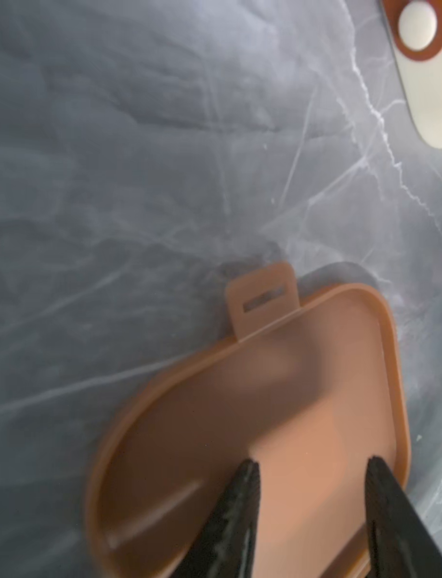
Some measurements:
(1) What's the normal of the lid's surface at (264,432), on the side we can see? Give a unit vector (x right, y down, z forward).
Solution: x=0.43, y=0.20, z=-0.88
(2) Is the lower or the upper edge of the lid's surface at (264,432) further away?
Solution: Lower.
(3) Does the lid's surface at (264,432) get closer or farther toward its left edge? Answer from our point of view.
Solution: Closer.
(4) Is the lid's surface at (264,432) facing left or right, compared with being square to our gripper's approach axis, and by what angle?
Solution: 42 degrees right.
